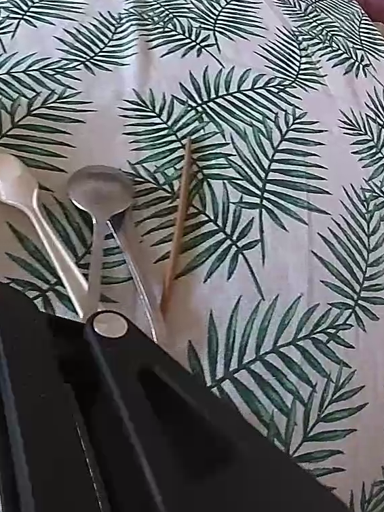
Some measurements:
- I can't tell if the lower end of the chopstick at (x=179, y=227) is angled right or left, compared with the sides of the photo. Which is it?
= left
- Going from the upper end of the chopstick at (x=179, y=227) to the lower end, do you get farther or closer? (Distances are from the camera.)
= closer
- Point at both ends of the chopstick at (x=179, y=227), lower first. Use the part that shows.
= (x=160, y=314) and (x=189, y=139)
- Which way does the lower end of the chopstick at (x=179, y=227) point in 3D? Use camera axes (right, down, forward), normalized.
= x=-0.11, y=0.86, z=-0.51
